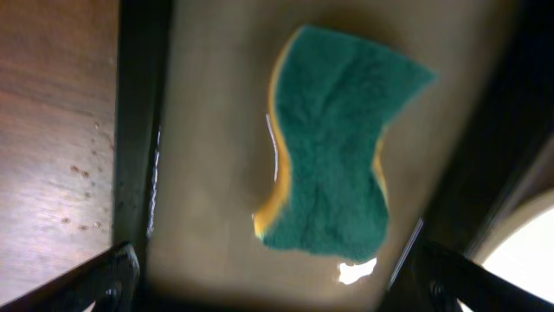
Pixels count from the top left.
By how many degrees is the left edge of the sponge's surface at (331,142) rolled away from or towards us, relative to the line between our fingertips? 1° towards.
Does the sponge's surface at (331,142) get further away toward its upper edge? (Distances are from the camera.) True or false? False.
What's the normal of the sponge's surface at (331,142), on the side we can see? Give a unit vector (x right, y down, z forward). x=0.02, y=0.35, z=-0.94
